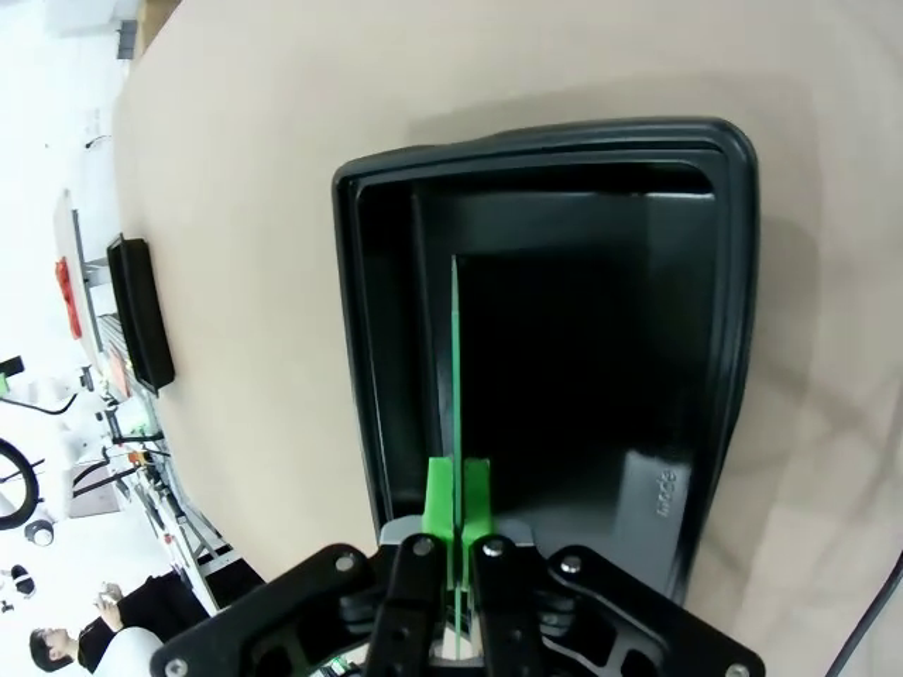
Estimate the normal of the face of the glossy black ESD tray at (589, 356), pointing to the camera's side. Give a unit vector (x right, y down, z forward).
x=-0.66, y=0.26, z=-0.70
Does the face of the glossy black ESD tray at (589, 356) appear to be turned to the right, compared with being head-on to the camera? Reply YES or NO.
NO
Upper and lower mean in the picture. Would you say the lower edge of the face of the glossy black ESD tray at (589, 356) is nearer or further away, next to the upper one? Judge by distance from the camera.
Further away
